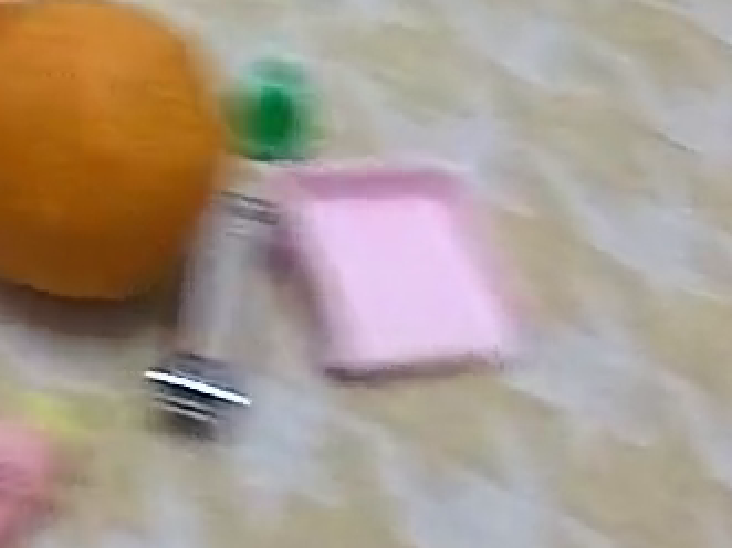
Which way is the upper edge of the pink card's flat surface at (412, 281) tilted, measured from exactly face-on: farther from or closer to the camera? Farther
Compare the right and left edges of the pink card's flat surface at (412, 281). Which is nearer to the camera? Left
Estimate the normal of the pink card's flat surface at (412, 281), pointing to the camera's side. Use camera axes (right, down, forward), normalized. x=0.29, y=-0.63, z=-0.72
